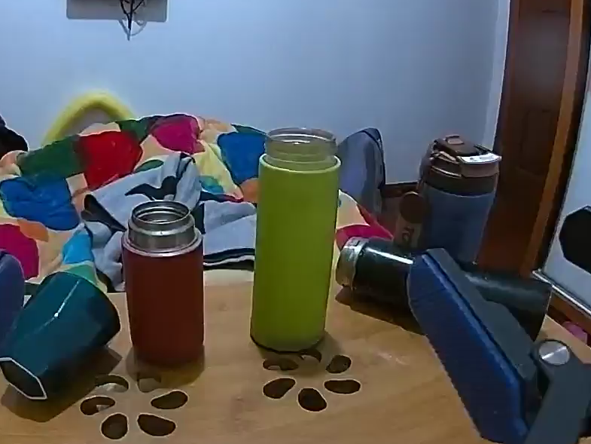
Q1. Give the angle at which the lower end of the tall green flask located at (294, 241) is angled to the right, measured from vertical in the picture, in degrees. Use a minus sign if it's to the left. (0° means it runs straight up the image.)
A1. -4

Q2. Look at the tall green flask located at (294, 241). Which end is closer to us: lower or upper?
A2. the upper end

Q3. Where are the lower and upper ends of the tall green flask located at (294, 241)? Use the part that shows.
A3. (284, 352) and (300, 129)

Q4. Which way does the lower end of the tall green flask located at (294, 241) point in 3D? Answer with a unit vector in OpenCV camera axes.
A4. (-0.05, 0.92, 0.39)

